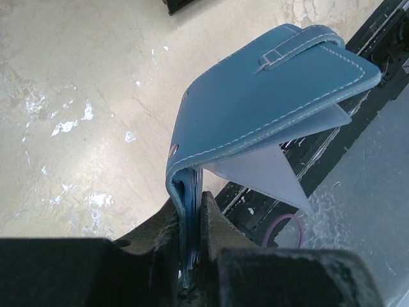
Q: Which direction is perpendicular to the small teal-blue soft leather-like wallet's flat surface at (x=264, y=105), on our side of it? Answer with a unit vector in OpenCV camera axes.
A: x=-0.49, y=-0.64, z=-0.59
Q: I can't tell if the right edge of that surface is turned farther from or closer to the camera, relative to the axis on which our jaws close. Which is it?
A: Closer to the camera.
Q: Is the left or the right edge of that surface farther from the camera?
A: The left edge.
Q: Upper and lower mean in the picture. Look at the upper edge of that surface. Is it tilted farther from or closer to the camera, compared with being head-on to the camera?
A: Farther from the camera.
